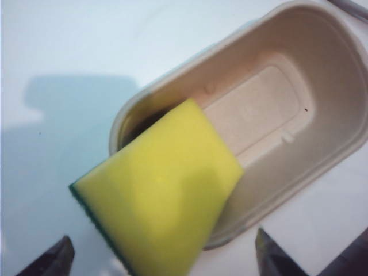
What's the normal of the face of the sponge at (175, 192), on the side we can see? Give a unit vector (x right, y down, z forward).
[0.59, -0.37, -0.72]
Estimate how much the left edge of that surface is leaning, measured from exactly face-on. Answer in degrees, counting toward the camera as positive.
35
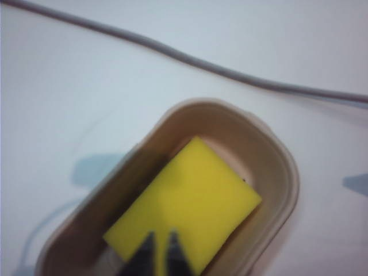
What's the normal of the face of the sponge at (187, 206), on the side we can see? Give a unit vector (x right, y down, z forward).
[0.05, -0.22, -0.97]
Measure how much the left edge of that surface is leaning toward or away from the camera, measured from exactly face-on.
toward the camera by 3°
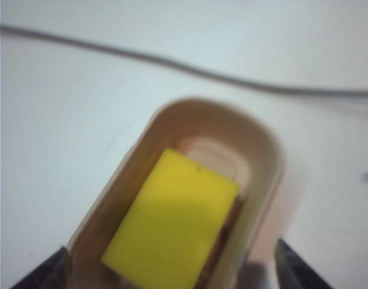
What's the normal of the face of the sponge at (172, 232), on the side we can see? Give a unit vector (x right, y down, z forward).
[-0.08, -0.37, -0.93]
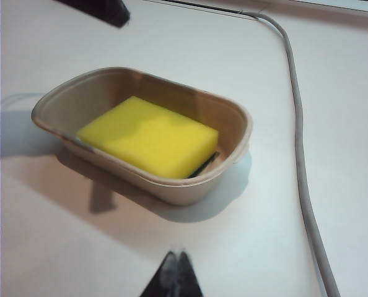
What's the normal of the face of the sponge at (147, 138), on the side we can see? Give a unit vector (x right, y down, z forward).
[-0.04, -0.73, -0.69]
